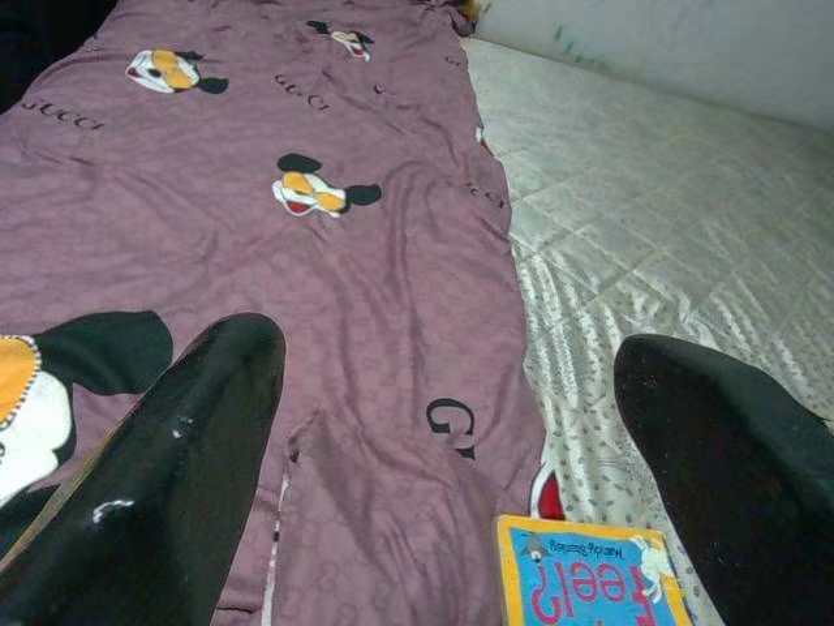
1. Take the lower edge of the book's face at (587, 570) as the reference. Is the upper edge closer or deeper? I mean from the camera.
deeper
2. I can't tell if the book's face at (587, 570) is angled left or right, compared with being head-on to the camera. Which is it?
right
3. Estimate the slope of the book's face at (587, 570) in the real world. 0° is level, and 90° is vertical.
6°
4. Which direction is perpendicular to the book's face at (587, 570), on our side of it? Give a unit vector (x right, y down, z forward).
[0.35, -0.64, -0.69]
